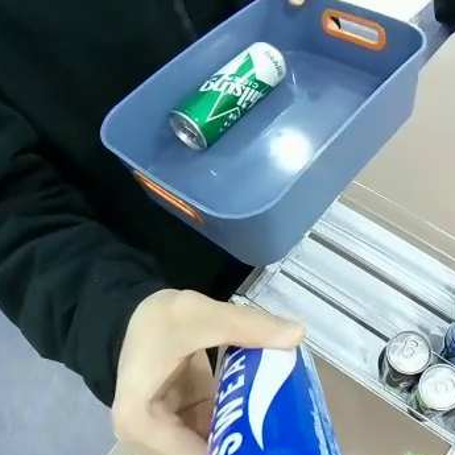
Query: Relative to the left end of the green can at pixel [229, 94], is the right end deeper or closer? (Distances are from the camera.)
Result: Deeper.
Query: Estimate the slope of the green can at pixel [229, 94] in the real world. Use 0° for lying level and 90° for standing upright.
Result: 2 degrees.
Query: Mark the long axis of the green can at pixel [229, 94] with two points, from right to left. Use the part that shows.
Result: [279, 51] and [181, 140]
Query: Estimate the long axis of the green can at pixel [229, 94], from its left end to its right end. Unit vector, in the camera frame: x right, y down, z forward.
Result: (0.66, -0.72, 0.20)
